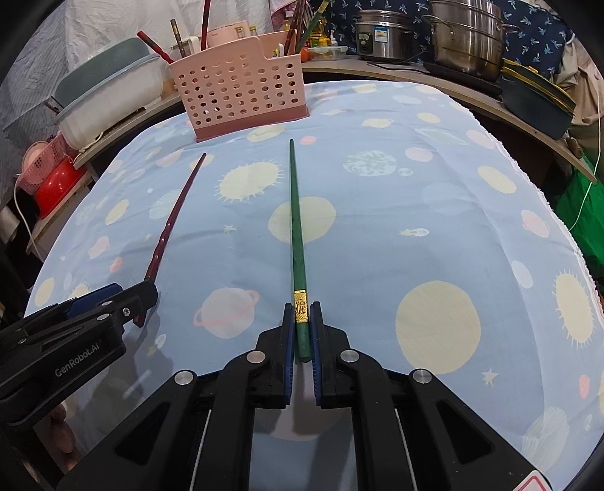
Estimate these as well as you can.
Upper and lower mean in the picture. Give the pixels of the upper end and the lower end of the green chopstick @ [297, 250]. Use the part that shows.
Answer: [291, 139] and [304, 362]
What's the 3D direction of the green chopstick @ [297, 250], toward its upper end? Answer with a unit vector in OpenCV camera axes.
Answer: x=-0.06, y=-0.75, z=0.66
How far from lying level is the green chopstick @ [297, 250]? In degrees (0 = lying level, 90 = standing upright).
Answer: 2°
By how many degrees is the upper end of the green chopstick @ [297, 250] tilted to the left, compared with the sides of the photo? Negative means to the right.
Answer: 3
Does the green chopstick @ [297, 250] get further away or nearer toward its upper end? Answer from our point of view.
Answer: further away
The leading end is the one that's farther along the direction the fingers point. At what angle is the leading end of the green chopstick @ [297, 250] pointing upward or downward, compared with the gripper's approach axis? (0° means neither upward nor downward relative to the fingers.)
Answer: up by 36°
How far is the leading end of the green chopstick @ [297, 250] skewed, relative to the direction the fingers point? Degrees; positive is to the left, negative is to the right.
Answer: 4
